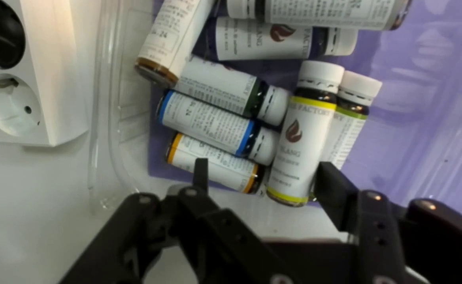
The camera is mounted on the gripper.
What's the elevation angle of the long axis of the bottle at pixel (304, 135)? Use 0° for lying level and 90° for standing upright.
13 degrees

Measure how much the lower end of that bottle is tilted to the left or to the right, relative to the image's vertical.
To the left by 15 degrees

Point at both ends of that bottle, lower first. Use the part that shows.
(286, 204) and (324, 62)

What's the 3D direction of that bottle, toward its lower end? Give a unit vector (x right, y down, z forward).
[-0.22, 0.97, 0.12]

